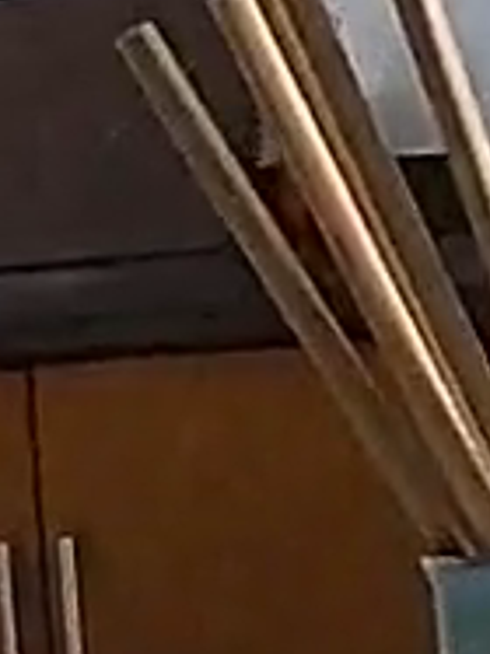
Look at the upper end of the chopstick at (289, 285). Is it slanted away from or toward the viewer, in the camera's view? toward
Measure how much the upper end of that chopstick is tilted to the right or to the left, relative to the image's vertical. 32° left
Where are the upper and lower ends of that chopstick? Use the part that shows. (131, 23) and (454, 545)
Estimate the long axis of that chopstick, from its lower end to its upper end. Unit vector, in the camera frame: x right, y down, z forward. (-0.54, -0.82, -0.17)
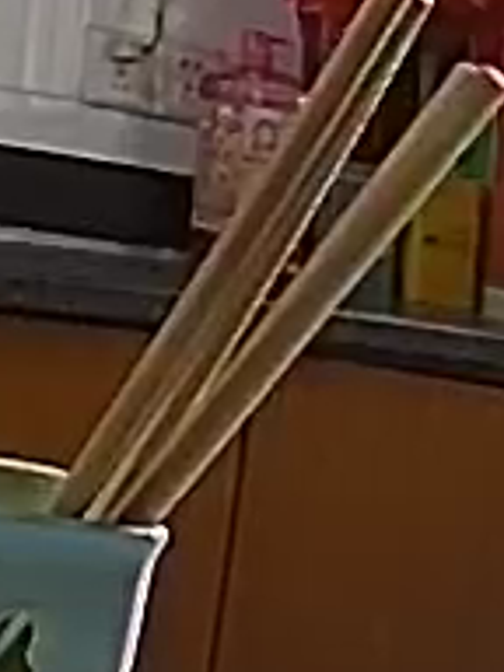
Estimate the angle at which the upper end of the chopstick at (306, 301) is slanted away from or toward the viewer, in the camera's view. 6° toward
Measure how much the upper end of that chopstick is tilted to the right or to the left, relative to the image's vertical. 39° right
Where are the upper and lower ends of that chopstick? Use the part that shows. (492, 69) and (112, 531)
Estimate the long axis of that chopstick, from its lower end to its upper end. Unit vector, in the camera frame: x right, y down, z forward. (0.65, -0.75, -0.13)
